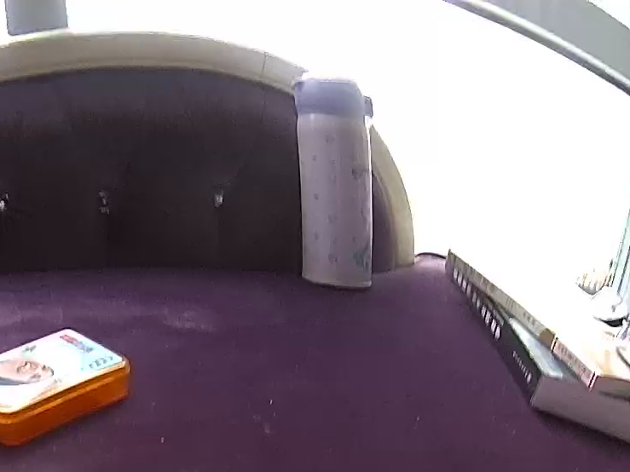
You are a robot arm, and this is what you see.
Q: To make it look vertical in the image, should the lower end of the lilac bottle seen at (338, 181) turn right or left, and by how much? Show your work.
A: Ends: lower (340, 289); upper (328, 75)
Result: turn it left by 3°
